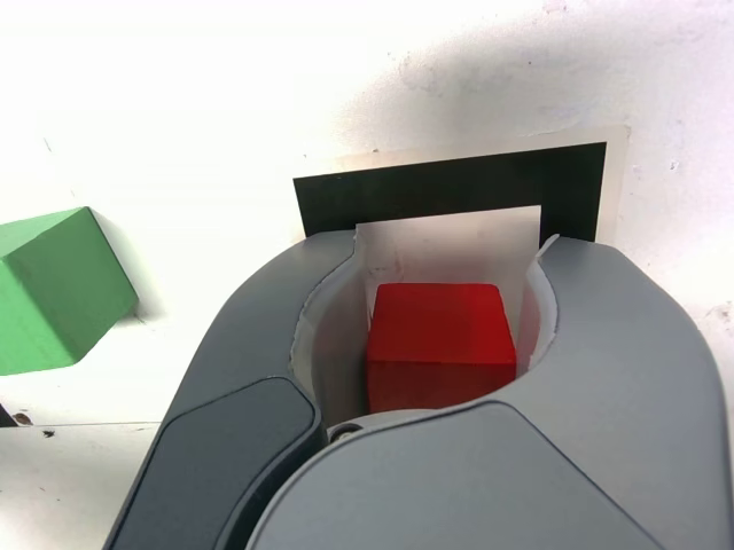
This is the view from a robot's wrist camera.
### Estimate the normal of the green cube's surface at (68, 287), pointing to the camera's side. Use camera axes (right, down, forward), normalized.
(0.98, -0.14, -0.16)

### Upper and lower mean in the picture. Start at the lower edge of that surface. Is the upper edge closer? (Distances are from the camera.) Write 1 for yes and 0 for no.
0

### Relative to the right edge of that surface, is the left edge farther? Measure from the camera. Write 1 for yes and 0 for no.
0

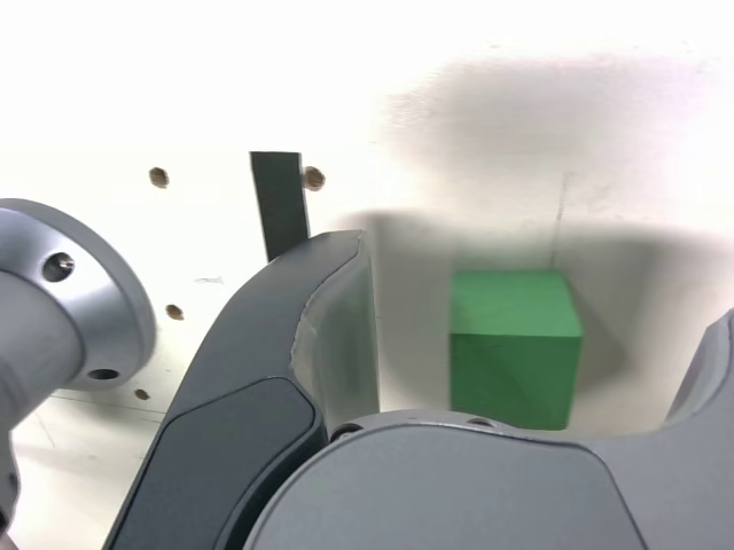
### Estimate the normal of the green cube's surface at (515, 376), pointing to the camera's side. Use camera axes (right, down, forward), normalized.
(-0.18, 0.46, -0.87)

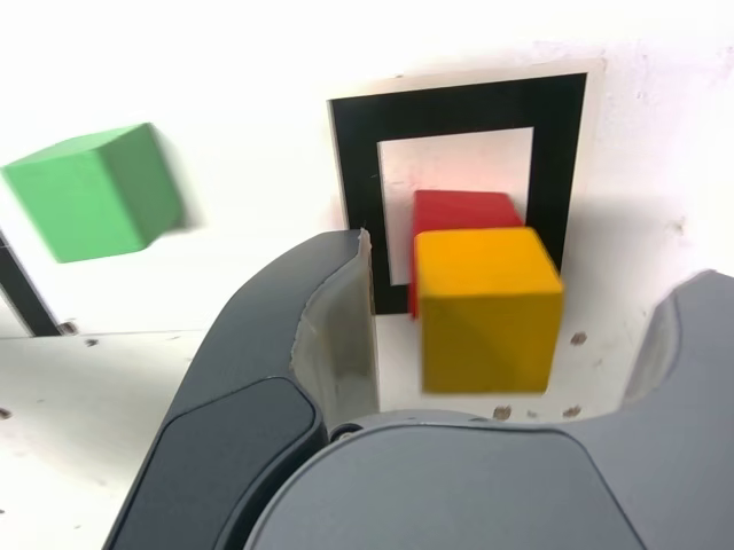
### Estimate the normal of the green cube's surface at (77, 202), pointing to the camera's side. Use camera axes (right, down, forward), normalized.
(-0.04, 0.51, -0.86)

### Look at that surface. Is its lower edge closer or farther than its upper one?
Farther.

